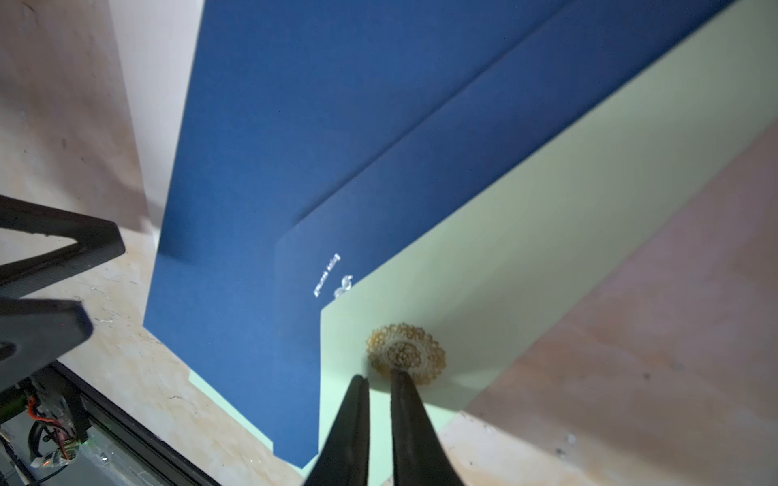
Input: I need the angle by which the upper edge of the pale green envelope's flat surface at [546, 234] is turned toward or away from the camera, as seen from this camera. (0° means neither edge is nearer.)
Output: 22° toward the camera
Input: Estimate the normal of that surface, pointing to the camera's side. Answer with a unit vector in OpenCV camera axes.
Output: x=-0.24, y=0.39, z=-0.89
